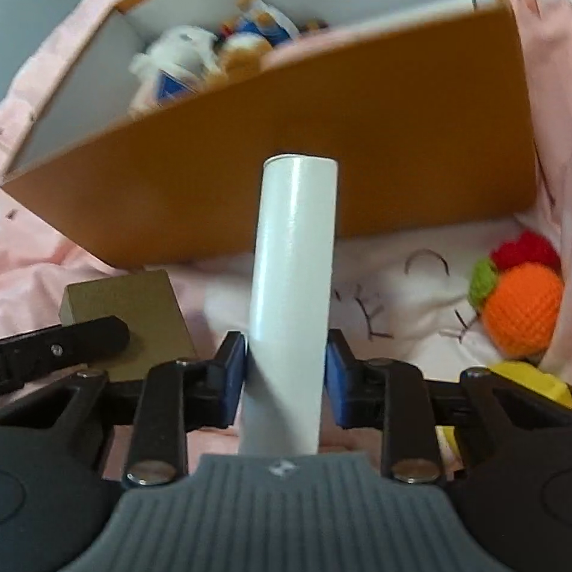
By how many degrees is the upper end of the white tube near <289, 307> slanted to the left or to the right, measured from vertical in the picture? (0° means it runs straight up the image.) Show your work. Ends: upper <303, 154>; lower <275, 458>
Result: 5° to the right
